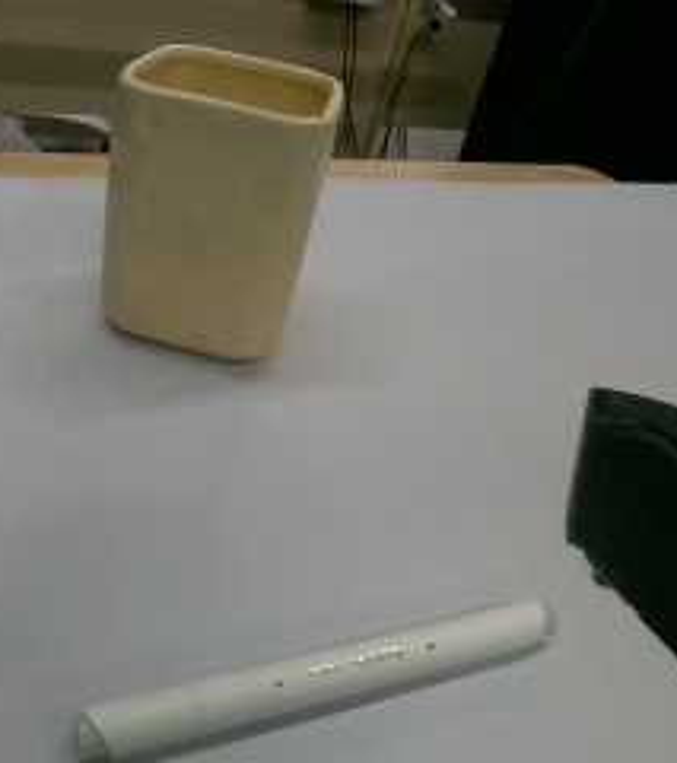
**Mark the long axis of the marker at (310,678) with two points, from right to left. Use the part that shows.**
(553,614) and (75,738)

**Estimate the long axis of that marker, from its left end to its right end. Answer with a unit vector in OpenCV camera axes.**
(0.85, -0.08, 0.52)

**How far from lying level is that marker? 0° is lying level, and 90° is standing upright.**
0°

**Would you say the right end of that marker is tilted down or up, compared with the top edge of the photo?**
up

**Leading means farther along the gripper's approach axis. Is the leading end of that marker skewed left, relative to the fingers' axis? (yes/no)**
no

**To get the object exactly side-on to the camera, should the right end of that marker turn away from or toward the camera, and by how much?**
turn it toward the camera by 28°

